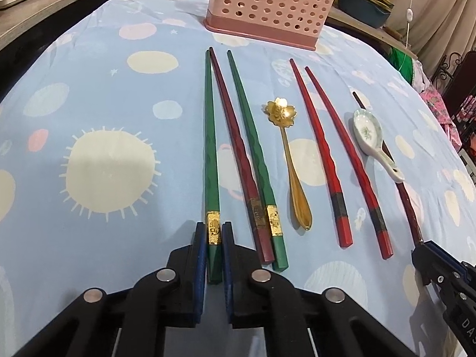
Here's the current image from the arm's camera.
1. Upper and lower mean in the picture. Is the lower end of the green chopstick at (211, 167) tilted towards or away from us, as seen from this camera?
Towards us
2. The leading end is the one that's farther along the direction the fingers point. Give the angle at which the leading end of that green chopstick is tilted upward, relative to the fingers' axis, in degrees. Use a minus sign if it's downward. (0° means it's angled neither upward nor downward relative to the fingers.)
37
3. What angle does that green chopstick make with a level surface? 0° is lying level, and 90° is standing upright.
1 deg
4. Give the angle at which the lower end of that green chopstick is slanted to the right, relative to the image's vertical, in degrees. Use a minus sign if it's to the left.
2
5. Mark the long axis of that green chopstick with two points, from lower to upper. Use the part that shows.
(215, 284) and (207, 50)
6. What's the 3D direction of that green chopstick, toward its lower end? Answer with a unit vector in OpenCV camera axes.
(0.09, 0.82, -0.56)
